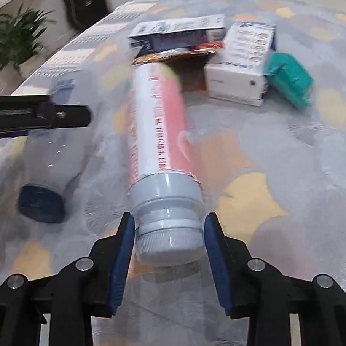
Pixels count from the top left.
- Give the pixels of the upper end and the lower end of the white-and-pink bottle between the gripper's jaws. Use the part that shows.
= (152, 63) and (171, 265)
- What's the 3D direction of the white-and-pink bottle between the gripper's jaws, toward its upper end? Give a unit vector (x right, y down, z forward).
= x=-0.10, y=-0.85, z=0.51
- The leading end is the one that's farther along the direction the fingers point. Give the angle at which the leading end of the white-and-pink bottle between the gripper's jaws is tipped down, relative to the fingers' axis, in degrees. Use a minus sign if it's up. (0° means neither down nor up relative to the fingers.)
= -42
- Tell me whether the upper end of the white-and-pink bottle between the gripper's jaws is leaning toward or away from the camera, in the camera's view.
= away
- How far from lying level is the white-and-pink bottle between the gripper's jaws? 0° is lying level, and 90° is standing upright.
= 4 degrees
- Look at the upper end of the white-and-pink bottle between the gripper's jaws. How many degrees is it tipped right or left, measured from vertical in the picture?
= 5 degrees left
